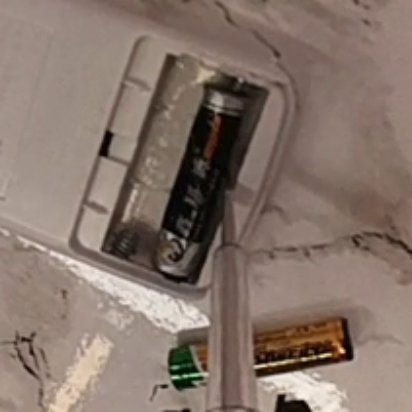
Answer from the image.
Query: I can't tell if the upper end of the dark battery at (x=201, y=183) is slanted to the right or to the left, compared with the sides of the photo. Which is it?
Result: To the right.
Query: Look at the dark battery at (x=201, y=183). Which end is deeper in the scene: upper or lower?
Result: The lower end.
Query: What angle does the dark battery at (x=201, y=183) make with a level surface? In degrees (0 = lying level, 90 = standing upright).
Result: 0°.
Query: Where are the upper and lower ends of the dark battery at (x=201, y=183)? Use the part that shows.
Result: (x=228, y=88) and (x=174, y=278)
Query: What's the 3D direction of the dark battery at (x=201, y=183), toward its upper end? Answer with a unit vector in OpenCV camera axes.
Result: [0.27, -0.92, -0.27]
